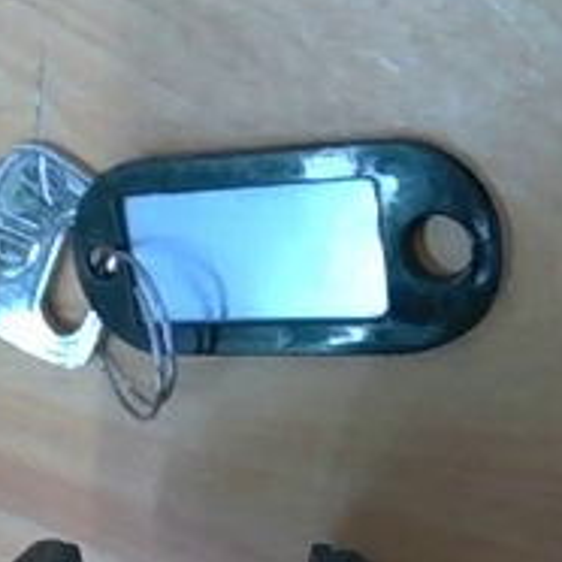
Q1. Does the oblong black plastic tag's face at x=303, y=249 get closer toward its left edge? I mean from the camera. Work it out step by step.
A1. Normal (right, down, forward): x=-0.43, y=0.28, z=-0.86
Result: Nope

